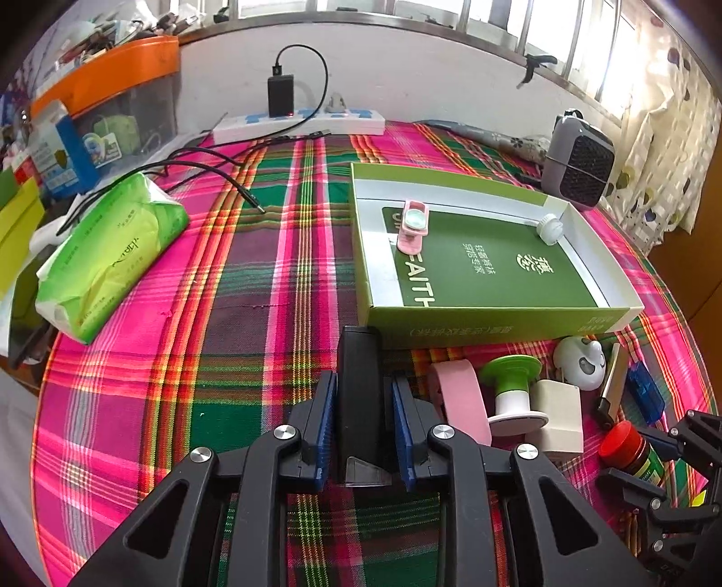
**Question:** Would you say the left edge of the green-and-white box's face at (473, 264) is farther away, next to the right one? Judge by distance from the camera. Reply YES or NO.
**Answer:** NO

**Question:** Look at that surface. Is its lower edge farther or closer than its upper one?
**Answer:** Closer.

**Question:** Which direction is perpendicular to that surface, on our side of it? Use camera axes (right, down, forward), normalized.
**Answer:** [0.09, -0.63, -0.77]

